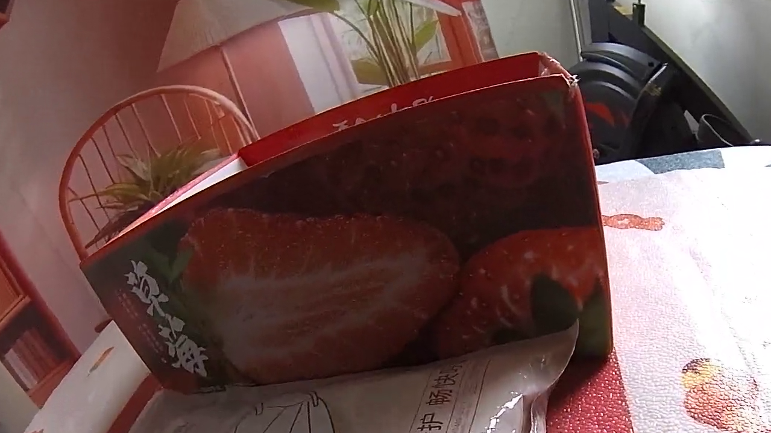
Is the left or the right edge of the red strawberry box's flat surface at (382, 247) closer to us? right
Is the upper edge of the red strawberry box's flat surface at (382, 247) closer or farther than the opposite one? closer
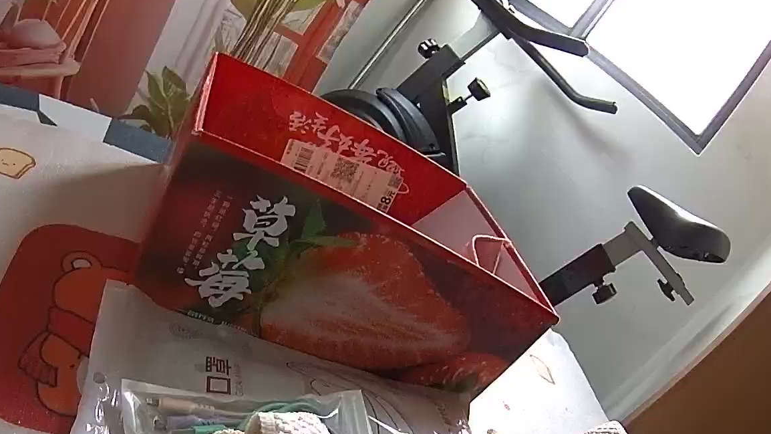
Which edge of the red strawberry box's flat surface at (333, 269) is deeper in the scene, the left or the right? right
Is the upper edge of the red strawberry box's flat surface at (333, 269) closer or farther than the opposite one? closer
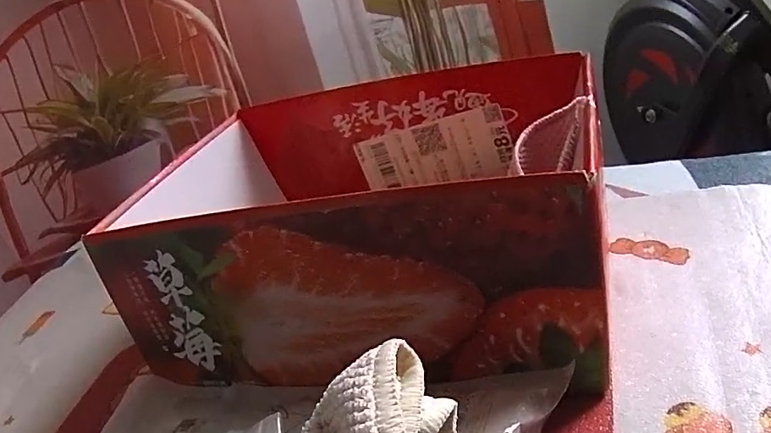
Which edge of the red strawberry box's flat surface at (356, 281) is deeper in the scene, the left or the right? left
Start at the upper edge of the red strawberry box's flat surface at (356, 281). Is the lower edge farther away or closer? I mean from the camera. farther away
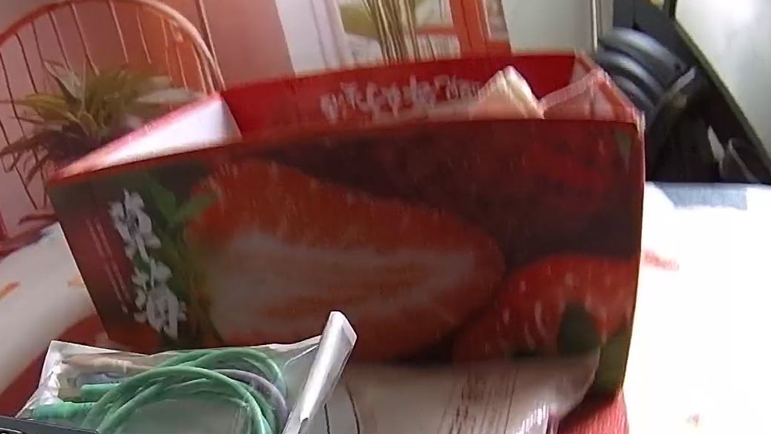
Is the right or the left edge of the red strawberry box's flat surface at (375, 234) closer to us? right
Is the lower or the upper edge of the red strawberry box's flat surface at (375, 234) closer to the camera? upper
